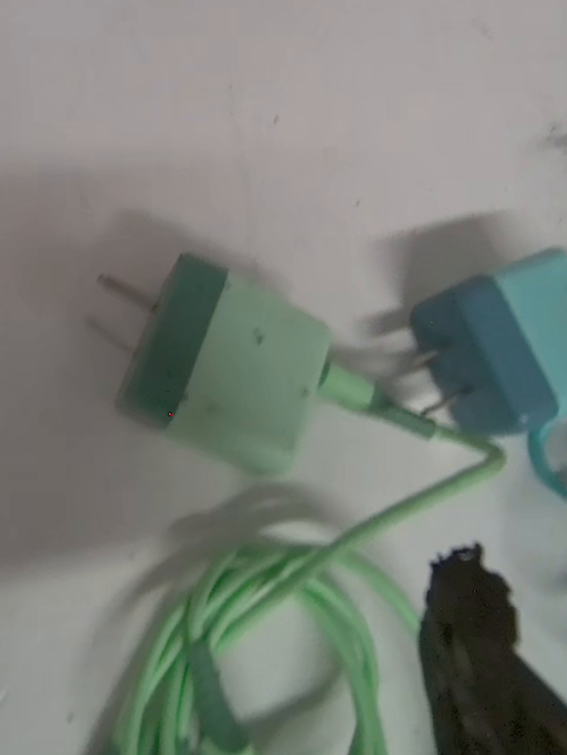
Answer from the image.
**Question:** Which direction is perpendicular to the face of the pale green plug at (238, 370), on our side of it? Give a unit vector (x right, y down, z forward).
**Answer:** [0.40, -0.11, -0.91]

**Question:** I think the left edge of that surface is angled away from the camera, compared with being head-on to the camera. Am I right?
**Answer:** No

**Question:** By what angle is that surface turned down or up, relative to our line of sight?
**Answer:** 7° up

